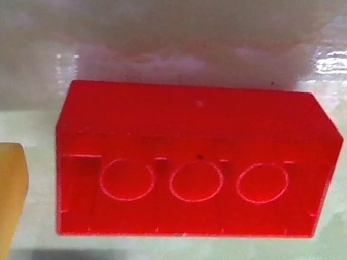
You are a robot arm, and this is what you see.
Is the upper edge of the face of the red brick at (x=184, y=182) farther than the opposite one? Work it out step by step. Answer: Normal (right, down, forward): (0.07, 0.55, -0.84)
Result: no
